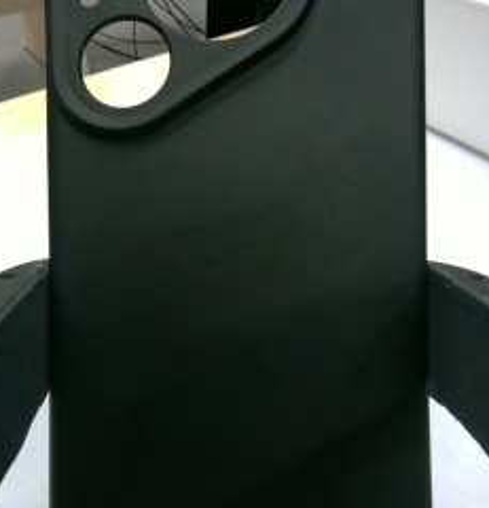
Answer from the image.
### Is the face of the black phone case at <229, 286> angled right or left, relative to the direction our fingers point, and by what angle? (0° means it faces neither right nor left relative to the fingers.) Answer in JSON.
{"direction": "left", "degrees": 1}

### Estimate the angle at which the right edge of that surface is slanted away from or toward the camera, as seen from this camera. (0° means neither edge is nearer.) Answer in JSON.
{"direction": "away", "degrees": 4}

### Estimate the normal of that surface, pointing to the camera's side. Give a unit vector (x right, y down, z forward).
x=0.09, y=0.04, z=-0.99

